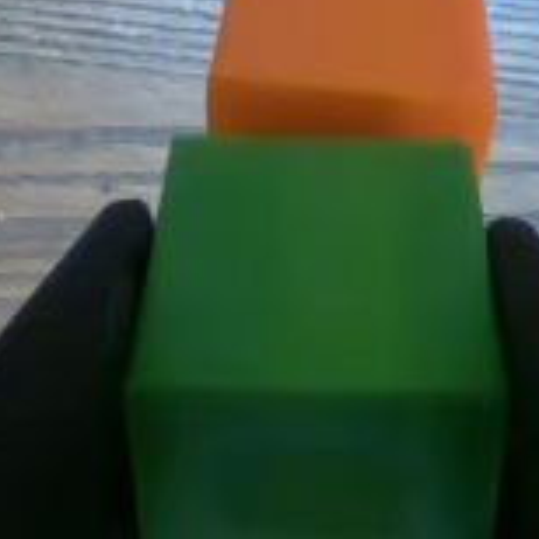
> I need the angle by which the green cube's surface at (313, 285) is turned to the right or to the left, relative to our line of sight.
0°
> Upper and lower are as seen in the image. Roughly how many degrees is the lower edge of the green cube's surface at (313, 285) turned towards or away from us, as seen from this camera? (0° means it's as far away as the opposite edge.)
35° towards
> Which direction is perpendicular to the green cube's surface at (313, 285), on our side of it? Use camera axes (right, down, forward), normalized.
[-0.03, -0.58, -0.81]
